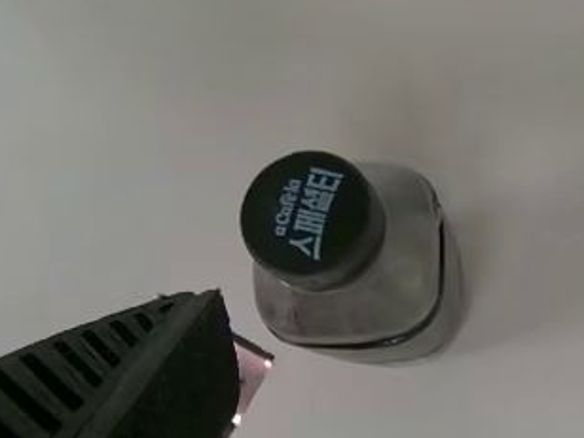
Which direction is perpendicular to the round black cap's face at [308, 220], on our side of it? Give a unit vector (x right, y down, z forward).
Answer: (-0.30, -0.30, -0.91)
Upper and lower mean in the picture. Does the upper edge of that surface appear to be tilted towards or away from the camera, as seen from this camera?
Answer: away
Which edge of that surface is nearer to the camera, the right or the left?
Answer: right
